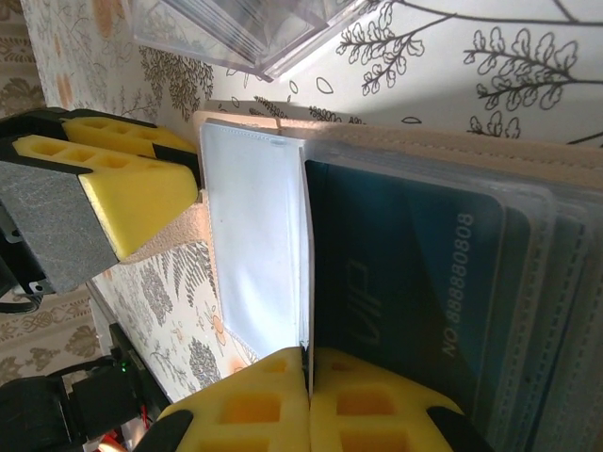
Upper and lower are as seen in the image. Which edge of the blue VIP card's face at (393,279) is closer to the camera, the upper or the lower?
The upper edge
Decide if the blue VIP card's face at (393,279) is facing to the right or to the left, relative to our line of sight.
To the left
